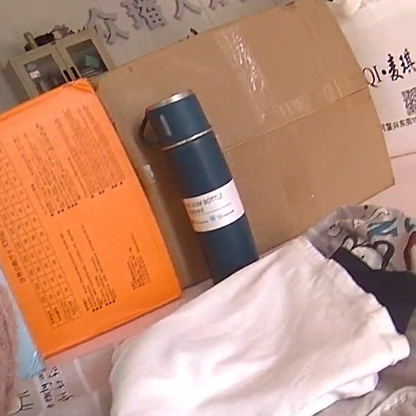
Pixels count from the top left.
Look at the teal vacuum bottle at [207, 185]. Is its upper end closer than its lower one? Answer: yes
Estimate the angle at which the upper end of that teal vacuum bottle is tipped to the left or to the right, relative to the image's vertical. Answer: left by 20°
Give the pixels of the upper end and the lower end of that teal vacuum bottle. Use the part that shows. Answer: [170, 96] and [235, 276]
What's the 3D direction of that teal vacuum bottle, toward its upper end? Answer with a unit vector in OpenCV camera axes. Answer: x=-0.32, y=-0.92, z=-0.21
